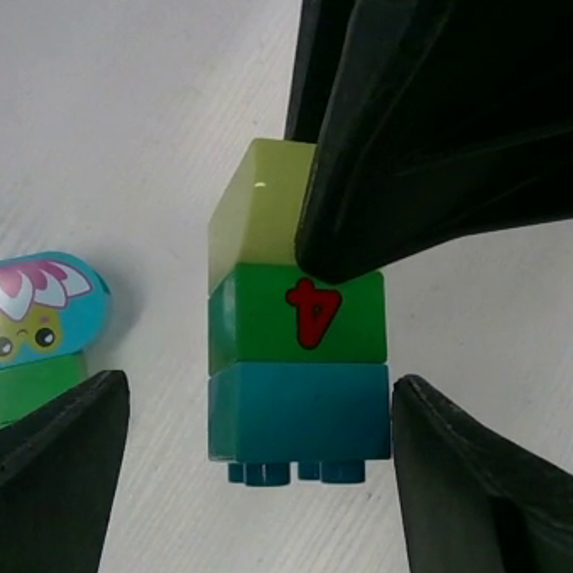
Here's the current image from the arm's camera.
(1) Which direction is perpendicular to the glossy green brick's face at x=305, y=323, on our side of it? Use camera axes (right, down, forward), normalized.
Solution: (0.22, -0.13, -0.97)
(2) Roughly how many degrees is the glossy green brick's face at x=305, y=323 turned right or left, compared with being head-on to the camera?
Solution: Right by 14 deg.
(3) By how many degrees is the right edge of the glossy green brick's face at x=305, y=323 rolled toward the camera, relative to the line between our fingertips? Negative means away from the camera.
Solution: -12
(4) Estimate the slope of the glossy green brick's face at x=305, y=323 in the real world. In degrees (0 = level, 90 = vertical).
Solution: 4 deg.
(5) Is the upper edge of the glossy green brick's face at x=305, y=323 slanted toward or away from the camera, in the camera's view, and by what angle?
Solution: Away from the camera by 4 deg.
